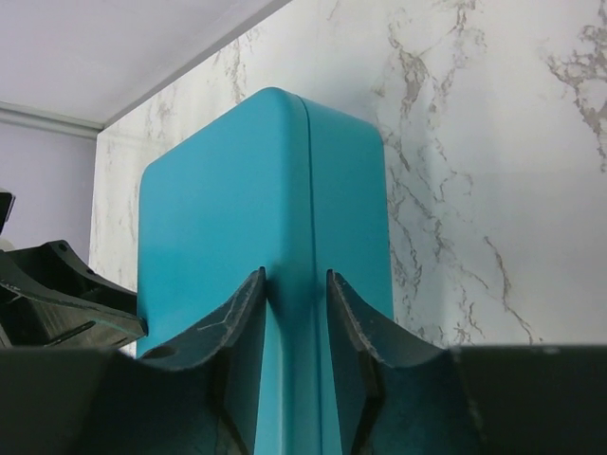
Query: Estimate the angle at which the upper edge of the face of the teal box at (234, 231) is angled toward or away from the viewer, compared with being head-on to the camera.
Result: away from the viewer by 5°
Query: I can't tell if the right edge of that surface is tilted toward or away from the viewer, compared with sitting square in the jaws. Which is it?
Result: toward the viewer
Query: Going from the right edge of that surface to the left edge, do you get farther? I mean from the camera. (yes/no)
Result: yes
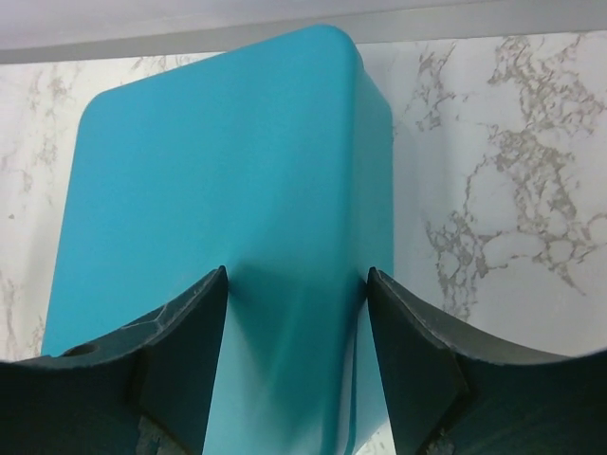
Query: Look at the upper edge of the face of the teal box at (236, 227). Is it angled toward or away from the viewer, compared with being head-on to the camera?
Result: away from the viewer
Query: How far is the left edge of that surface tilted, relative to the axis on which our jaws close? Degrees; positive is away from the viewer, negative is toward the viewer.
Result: 27
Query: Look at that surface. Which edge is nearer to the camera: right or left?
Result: the right edge
